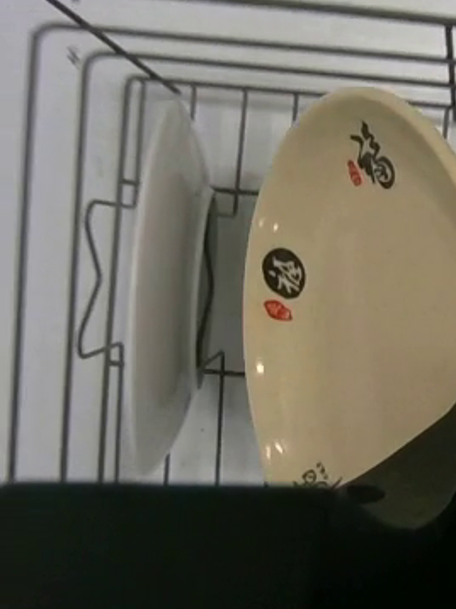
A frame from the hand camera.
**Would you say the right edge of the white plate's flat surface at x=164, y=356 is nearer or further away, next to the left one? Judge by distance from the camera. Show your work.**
Normal (right, down, forward): x=0.92, y=0.19, z=-0.33
Result: Further away.

